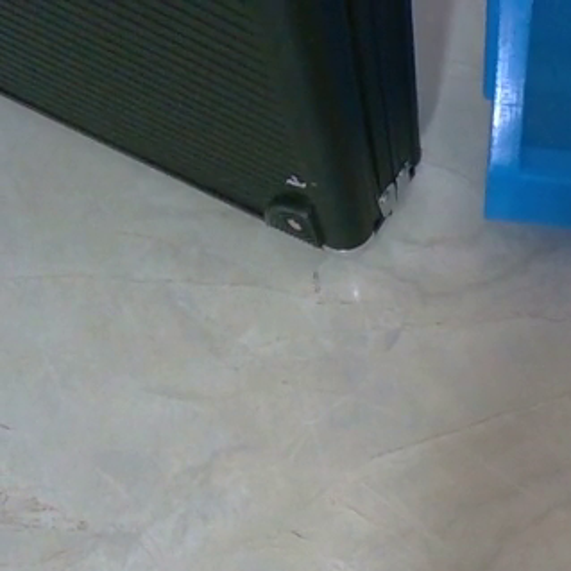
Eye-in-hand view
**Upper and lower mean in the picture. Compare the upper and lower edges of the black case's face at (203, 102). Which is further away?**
the lower edge

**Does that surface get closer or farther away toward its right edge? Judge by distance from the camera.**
closer

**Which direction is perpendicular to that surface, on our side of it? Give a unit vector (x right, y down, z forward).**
[-0.51, 0.80, -0.31]

